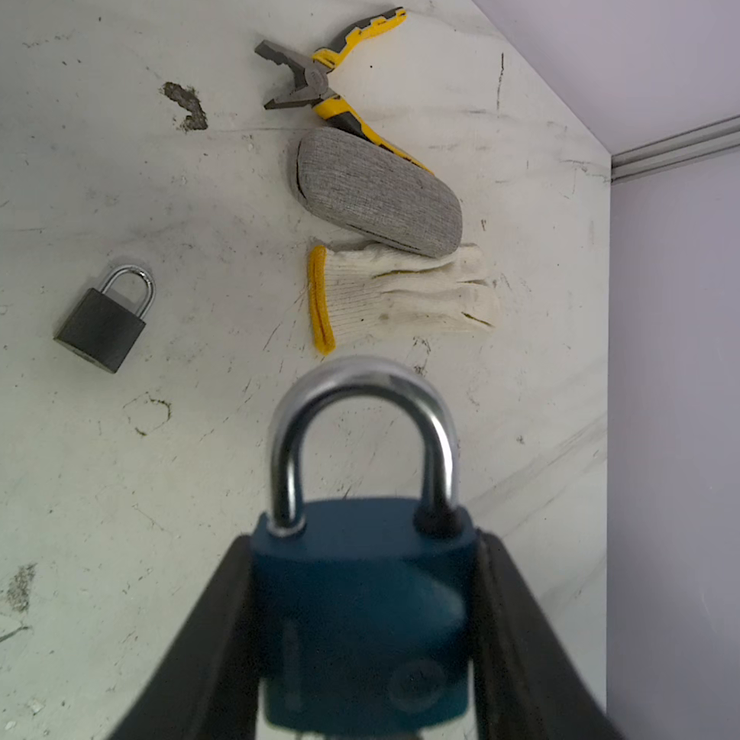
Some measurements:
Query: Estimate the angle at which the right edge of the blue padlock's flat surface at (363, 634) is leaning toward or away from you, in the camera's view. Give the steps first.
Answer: Normal (right, down, forward): x=0.03, y=0.27, z=-0.96
Result: Away by 2°.
